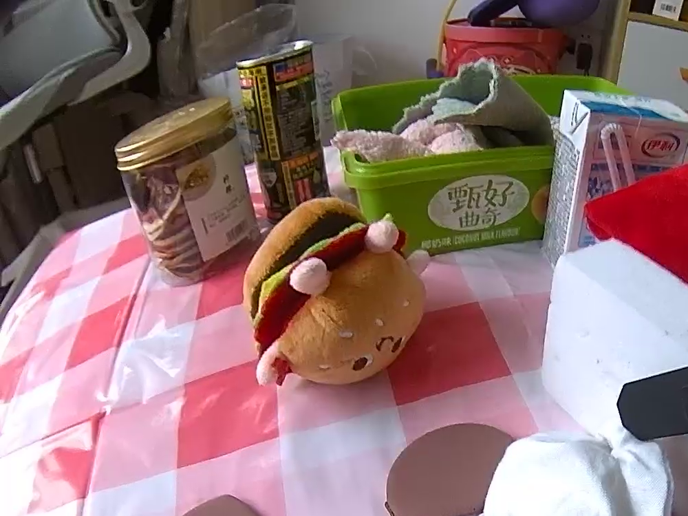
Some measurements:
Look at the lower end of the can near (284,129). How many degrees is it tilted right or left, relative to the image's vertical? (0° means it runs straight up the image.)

right by 8 degrees

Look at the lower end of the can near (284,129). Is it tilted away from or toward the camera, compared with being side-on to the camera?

away

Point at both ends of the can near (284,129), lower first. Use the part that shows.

(298,214) and (274,46)

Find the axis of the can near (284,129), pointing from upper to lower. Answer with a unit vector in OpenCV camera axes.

x=0.17, y=0.84, z=0.51

